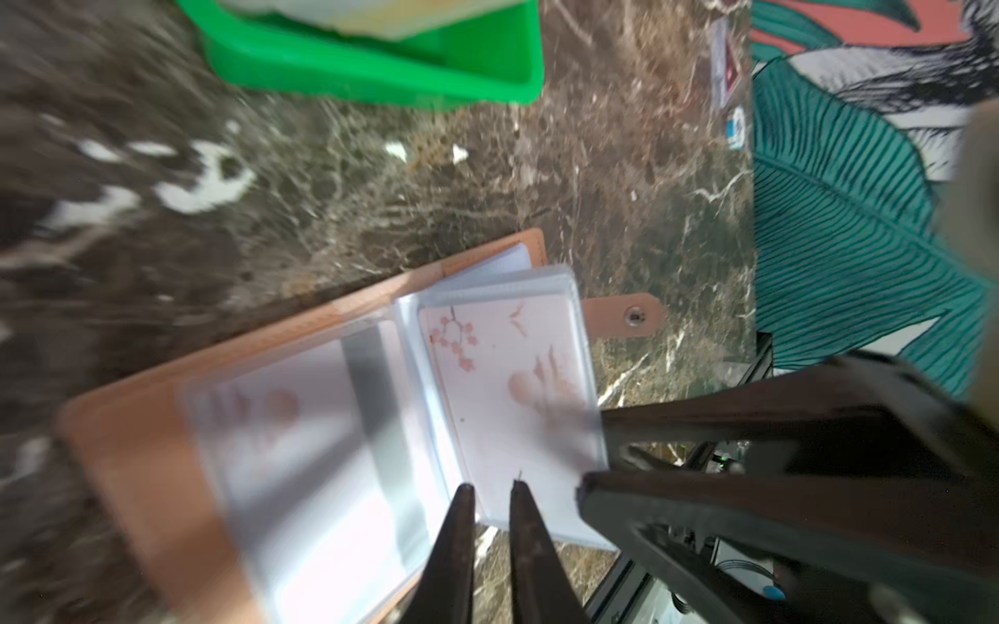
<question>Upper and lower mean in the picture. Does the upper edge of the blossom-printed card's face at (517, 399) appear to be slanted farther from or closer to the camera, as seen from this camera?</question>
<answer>closer</answer>
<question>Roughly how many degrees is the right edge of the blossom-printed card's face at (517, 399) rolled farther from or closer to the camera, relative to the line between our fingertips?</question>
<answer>closer by 27°</answer>
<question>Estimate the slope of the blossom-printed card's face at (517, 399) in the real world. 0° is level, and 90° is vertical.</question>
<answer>69°</answer>
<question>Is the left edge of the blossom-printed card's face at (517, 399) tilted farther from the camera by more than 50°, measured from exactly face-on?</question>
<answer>no</answer>
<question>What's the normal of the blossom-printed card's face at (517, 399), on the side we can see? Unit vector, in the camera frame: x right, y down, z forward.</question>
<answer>x=-0.42, y=0.33, z=-0.85</answer>
